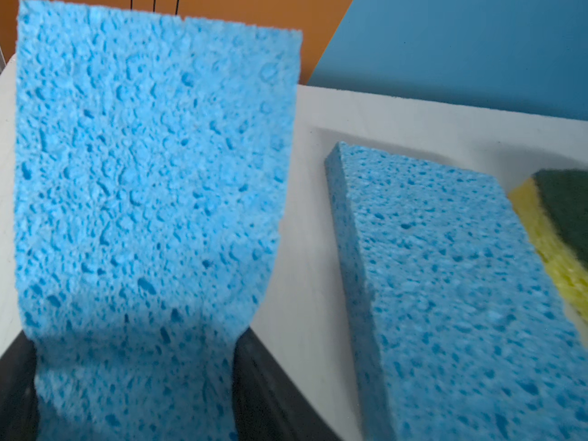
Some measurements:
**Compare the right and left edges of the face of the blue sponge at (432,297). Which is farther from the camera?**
right

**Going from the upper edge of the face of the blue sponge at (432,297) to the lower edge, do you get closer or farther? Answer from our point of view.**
closer

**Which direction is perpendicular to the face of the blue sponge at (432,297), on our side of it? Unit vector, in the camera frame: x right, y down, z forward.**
x=0.41, y=-0.47, z=-0.78

